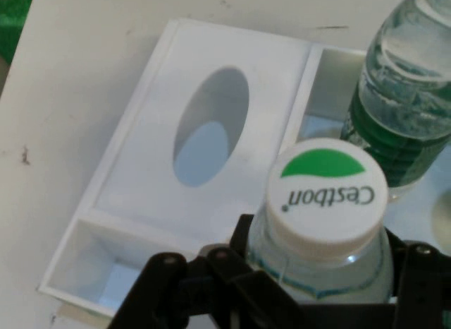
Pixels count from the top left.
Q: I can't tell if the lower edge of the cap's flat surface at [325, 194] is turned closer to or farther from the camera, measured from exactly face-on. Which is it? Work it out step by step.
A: Normal (right, down, forward): (-0.16, -0.60, -0.79)
Result: closer to the camera
